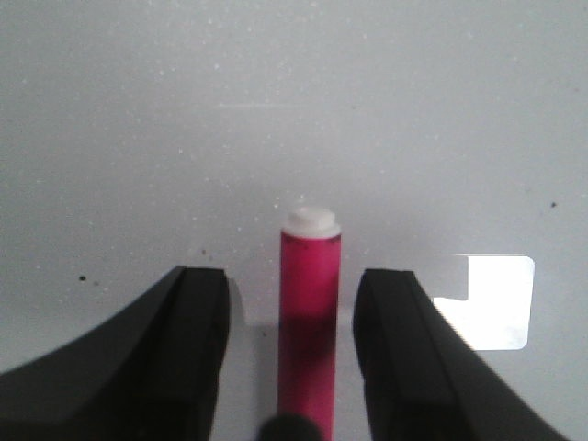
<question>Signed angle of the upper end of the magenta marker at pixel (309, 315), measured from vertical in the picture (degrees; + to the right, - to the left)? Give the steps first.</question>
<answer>Ends: upper (312, 207); lower (304, 439)
Result: 2</answer>
